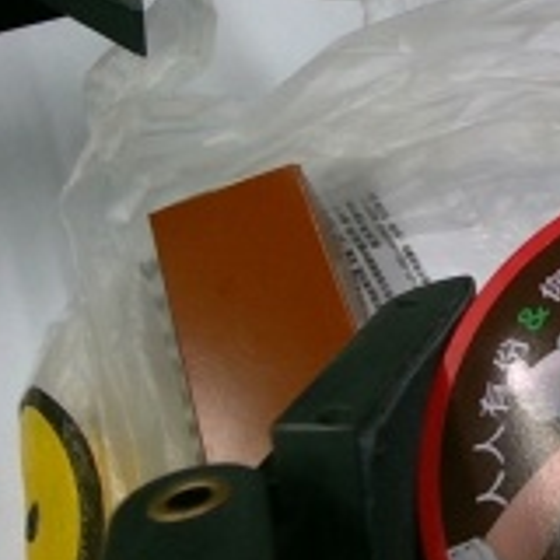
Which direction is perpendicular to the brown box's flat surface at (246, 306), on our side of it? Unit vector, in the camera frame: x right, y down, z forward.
[-0.36, -0.54, -0.76]

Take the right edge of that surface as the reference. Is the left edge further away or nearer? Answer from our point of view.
further away

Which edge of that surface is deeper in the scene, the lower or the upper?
the upper edge

